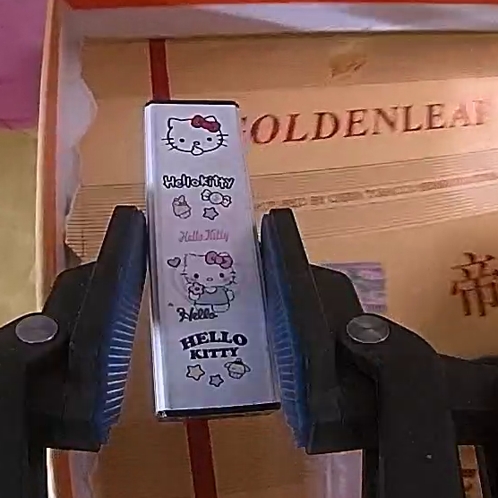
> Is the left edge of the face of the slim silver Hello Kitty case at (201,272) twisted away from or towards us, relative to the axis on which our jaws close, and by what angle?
4 degrees towards us
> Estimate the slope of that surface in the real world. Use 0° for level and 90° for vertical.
3 degrees
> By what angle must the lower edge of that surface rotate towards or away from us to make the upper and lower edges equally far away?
Turn it 18 degrees away from us
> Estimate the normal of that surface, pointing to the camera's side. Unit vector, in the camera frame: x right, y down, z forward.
(0.15, -0.35, -0.92)
